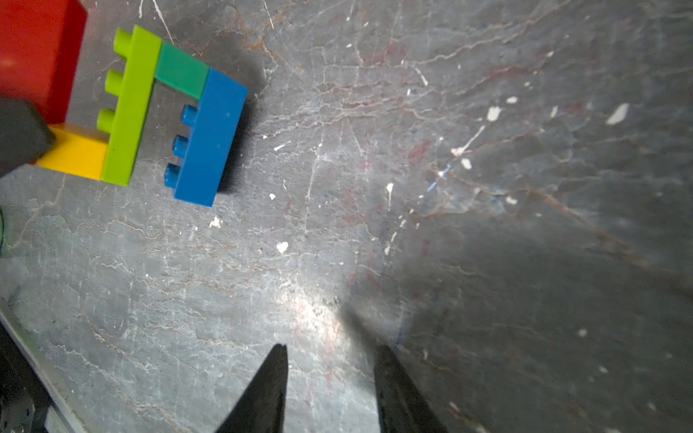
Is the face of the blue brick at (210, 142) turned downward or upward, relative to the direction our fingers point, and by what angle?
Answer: 0°
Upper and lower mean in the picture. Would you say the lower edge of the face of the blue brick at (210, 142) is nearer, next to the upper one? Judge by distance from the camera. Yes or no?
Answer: No
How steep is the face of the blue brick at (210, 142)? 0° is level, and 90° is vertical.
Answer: 62°
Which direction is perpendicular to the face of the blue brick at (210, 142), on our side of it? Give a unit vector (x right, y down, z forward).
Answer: [0.57, 0.37, -0.73]
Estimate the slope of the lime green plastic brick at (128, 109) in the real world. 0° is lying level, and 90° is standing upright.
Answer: 3°
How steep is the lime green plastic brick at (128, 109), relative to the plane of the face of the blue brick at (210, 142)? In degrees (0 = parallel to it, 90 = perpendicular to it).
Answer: 2°
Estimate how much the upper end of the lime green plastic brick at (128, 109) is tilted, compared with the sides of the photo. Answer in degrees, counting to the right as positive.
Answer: 10
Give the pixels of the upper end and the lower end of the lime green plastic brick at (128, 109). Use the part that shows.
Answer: (143, 29) and (115, 184)
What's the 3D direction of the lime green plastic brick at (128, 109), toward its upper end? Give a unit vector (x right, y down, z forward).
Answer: [0.35, -0.93, -0.15]
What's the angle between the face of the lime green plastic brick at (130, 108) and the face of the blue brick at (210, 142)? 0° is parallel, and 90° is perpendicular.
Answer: 4°
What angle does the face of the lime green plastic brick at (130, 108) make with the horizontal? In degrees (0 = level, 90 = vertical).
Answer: 58°
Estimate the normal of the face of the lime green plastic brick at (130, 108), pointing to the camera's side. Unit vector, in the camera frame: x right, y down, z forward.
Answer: [0.53, 0.34, -0.77]
